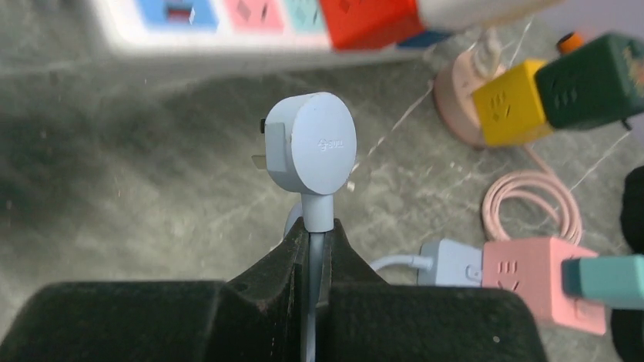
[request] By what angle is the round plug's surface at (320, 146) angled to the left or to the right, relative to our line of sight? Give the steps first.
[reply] Normal (right, down, forward): x=0.69, y=0.01, z=-0.73
Result: Right by 43 deg
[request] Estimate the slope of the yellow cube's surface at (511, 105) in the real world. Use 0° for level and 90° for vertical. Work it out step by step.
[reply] Normal (right, down, forward): x=-0.89, y=0.10, z=-0.44
Up: x=0.39, y=-0.27, z=-0.88
Result: 89 deg
